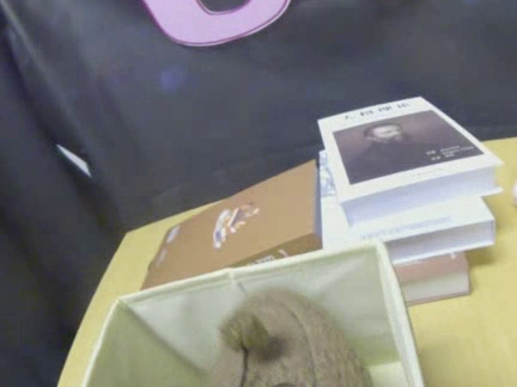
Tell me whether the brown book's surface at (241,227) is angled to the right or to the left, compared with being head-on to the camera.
Left.
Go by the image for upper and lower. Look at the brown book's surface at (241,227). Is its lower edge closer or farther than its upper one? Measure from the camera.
Closer.
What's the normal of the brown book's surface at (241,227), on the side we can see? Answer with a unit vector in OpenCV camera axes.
[-0.58, -0.71, -0.40]
